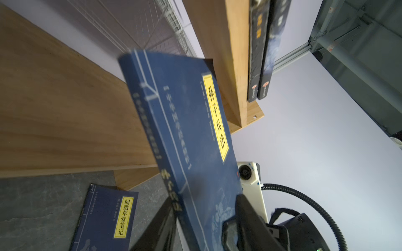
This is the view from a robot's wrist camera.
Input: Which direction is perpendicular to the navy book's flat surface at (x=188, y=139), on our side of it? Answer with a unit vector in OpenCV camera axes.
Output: x=0.90, y=-0.15, z=-0.40
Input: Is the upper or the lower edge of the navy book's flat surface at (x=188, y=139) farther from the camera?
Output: upper
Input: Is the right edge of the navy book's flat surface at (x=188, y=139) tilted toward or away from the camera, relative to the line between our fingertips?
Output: away
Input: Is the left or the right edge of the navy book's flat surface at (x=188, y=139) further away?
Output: right
